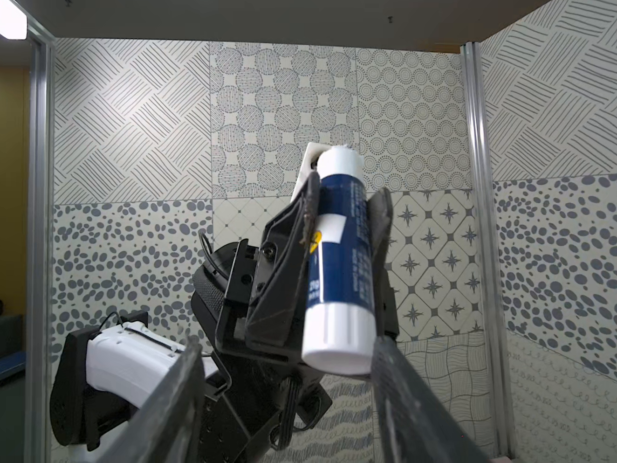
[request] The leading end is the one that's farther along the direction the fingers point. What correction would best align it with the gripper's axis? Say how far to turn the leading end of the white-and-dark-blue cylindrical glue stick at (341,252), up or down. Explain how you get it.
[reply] Ends: upper (341,146); lower (342,374)
Axis, lower to upper (right, down, forward): [0.07, -0.85, 0.53]
Fingers: [-0.05, -0.58, 0.81]
Result: turn it down by 23°
